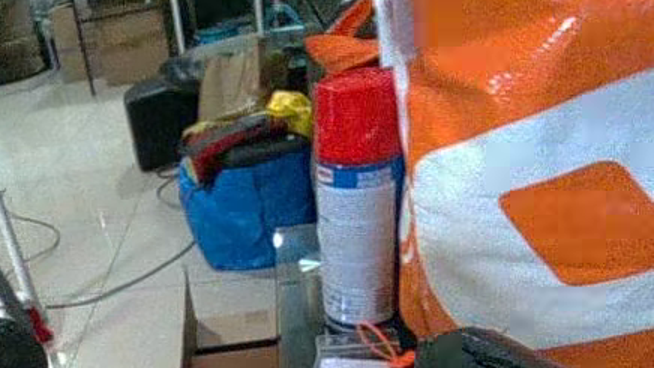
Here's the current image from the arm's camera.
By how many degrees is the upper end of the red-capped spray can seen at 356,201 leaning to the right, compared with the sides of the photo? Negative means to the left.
-3
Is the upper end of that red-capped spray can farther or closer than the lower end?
closer
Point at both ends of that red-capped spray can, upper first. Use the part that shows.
349,69 and 363,325
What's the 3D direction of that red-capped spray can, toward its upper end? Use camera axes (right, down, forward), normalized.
(-0.09, -0.94, -0.33)
